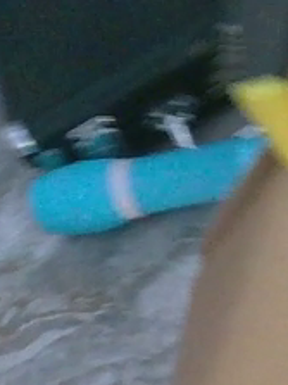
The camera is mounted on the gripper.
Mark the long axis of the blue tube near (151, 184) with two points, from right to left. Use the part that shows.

(268, 158) and (32, 210)

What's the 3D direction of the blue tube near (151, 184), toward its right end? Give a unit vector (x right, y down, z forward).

x=0.93, y=-0.22, z=-0.30

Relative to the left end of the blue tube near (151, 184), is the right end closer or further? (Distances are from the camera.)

Closer.

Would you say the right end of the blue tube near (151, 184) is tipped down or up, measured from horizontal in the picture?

Up.

